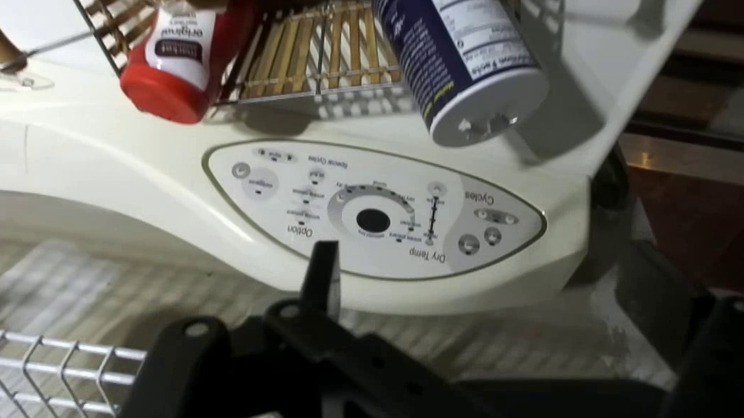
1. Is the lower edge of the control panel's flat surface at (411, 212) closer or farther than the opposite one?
closer
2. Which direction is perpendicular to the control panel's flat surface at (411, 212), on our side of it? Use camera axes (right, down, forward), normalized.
(0.07, -0.32, -0.95)
